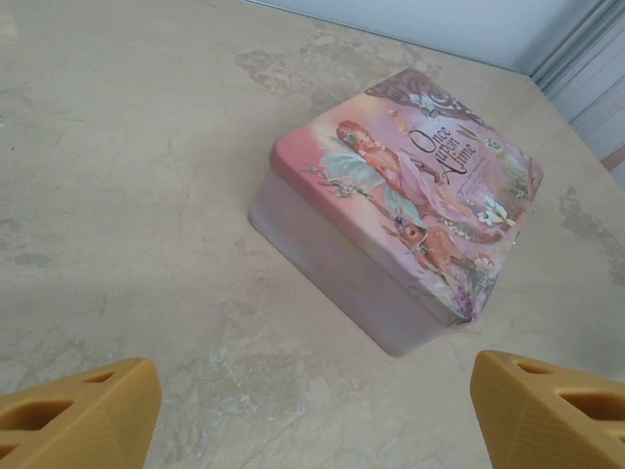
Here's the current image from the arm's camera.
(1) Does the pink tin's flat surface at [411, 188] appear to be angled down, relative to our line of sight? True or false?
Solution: false
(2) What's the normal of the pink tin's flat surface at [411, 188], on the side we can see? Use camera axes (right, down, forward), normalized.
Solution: [0.38, -0.55, -0.75]
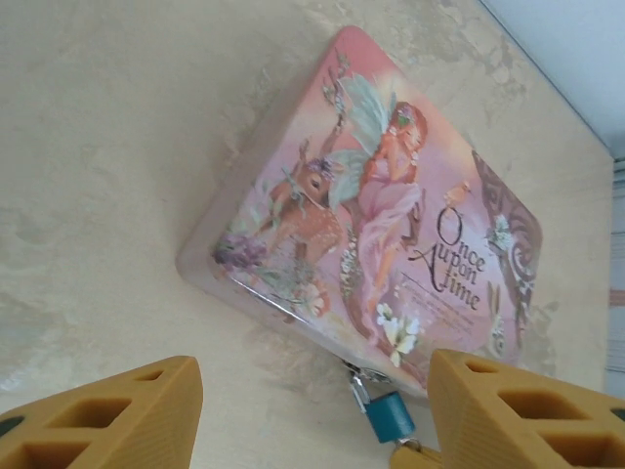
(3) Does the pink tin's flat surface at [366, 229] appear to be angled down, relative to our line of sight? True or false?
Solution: false
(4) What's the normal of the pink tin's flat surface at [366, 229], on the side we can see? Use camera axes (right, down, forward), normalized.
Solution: [0.55, -0.12, -0.82]
